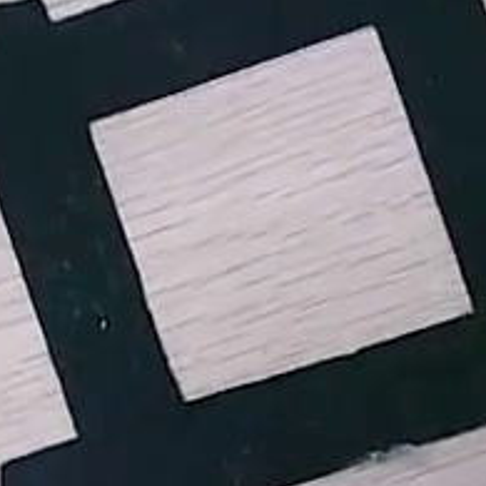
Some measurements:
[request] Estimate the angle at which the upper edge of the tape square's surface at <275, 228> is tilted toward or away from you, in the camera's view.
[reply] 18° away
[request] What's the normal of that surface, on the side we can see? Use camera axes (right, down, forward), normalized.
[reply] [0.08, -0.30, -0.95]
